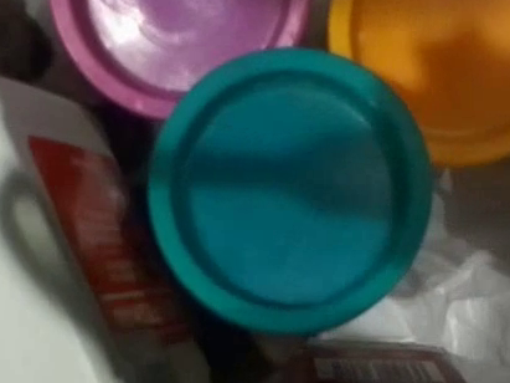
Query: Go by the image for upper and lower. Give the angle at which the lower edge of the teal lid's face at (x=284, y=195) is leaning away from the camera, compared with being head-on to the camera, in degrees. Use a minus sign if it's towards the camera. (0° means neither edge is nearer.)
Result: -9
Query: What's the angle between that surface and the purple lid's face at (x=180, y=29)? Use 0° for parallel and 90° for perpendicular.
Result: 12°
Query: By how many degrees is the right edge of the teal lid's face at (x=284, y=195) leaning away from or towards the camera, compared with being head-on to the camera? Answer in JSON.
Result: {"direction": "towards", "degrees": 2}
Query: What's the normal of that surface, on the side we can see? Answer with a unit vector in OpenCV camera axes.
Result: [-0.06, -0.17, -0.98]
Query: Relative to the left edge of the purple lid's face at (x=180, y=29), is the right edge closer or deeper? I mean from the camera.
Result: closer
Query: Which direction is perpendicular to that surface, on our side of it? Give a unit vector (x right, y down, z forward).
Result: [-0.12, 0.03, -0.99]
